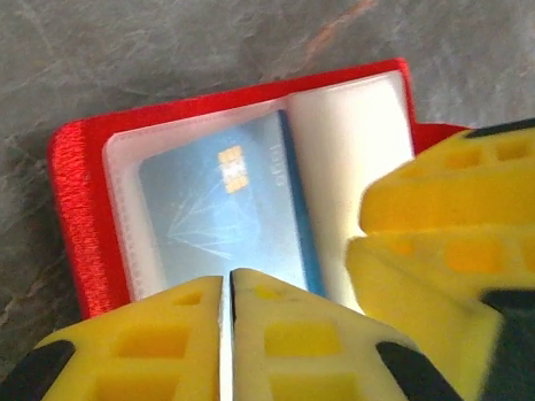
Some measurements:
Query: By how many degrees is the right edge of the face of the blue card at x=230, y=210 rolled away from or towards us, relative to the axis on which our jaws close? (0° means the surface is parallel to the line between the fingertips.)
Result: Away by 41 degrees
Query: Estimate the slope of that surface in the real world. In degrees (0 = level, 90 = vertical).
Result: 3 degrees
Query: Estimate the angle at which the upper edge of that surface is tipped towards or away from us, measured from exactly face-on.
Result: Towards by 3 degrees
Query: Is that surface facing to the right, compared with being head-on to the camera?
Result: Yes
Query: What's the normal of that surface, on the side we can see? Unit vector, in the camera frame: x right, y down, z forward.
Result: (0.71, 0.02, -0.70)
